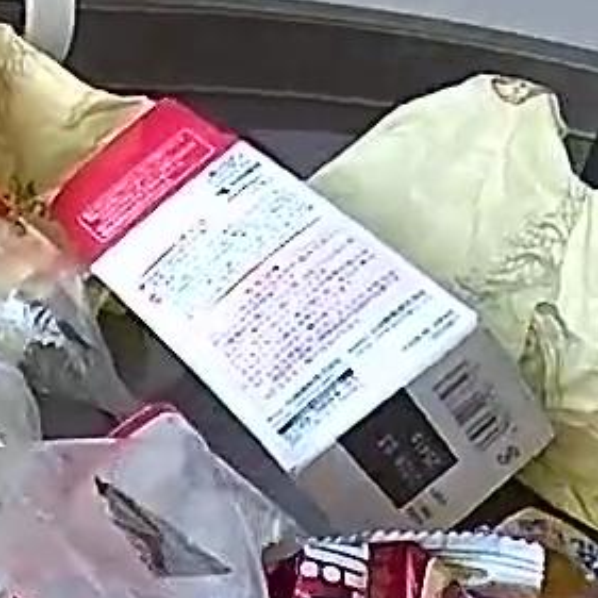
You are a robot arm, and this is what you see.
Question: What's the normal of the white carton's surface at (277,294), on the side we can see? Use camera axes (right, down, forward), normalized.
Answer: x=-0.44, y=-0.57, z=-0.69

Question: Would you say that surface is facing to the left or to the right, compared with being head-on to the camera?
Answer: Left

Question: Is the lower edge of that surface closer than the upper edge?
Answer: Yes

